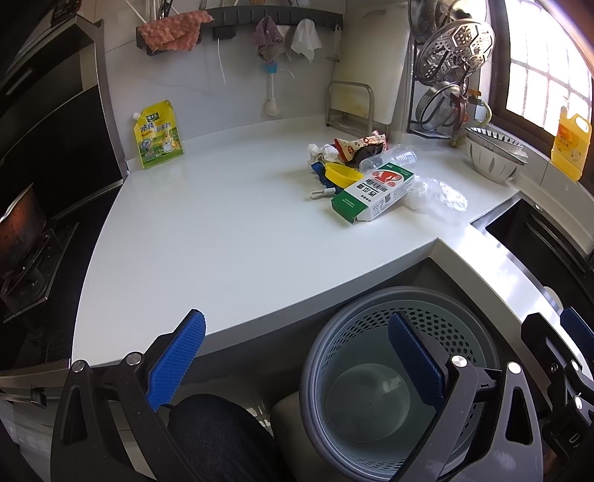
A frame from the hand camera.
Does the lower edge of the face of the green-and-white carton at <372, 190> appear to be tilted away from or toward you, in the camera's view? Toward.
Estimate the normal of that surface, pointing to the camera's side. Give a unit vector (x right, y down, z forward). (-0.31, -0.60, -0.74)
